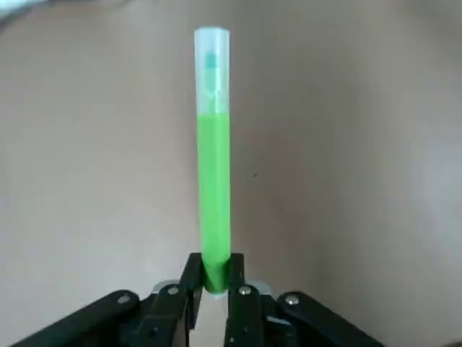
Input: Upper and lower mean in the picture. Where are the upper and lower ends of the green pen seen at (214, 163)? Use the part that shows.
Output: (209, 27) and (218, 293)
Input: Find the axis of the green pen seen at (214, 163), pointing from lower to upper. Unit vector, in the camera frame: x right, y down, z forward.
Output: [-0.02, -0.98, -0.20]
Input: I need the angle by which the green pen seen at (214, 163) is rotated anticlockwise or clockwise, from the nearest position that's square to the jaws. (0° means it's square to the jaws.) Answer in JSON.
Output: {"direction": "anticlockwise", "degrees": 1}
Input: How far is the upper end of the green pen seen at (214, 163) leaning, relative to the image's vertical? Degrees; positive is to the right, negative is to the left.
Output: -2
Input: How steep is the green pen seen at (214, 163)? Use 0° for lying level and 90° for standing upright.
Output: 12°.
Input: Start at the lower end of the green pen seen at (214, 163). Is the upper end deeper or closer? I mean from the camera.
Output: Closer.
